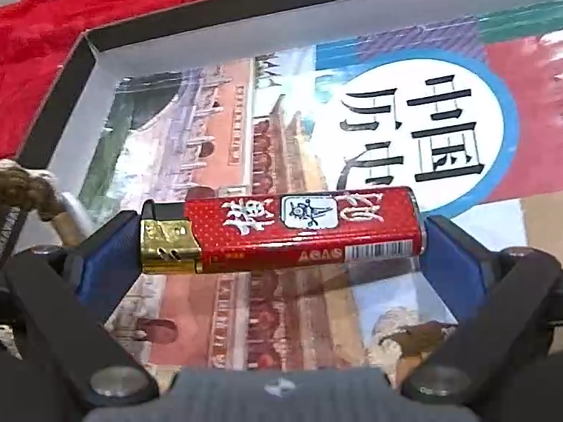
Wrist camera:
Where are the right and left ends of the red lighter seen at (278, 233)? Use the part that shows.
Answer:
(425, 218) and (130, 241)
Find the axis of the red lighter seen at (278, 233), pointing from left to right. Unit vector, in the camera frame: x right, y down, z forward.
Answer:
x=0.99, y=-0.08, z=0.11
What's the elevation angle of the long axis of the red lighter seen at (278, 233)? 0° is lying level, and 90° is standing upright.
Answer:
22 degrees
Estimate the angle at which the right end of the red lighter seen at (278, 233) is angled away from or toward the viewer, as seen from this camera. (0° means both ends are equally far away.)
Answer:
away from the viewer by 6 degrees
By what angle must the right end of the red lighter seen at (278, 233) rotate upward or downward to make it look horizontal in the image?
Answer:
turn it downward by 4 degrees
